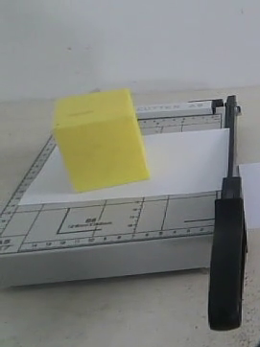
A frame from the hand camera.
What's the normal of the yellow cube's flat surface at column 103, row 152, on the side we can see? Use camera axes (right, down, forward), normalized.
[0.06, 0.48, -0.88]
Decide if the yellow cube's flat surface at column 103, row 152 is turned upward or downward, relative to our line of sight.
down
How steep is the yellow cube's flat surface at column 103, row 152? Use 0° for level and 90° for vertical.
88 degrees
